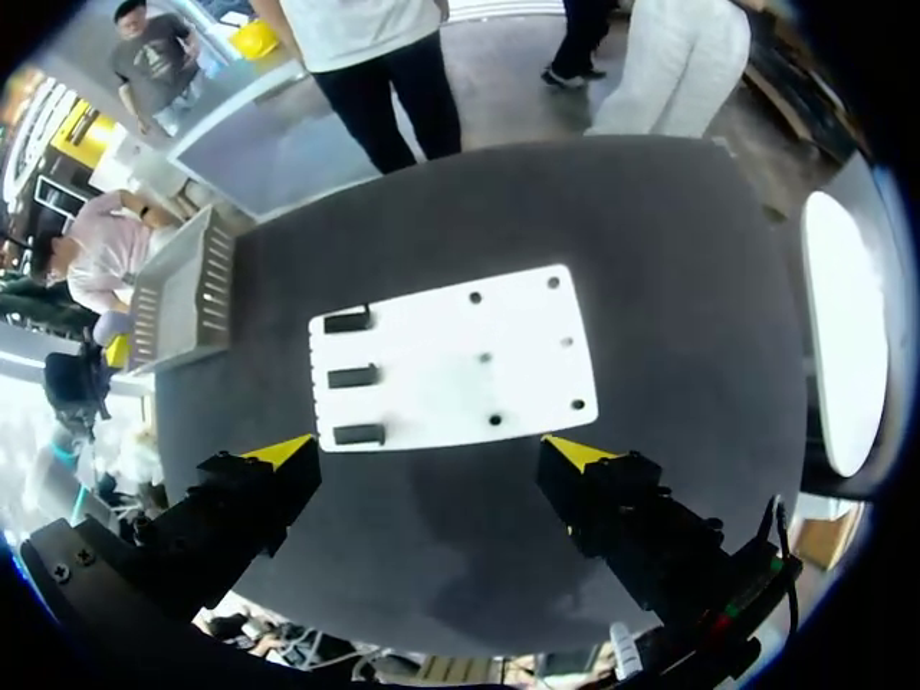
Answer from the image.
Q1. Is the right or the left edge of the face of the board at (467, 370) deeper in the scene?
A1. Left

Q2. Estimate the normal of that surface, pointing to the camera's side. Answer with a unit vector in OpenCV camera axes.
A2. x=-0.19, y=-0.13, z=-0.97

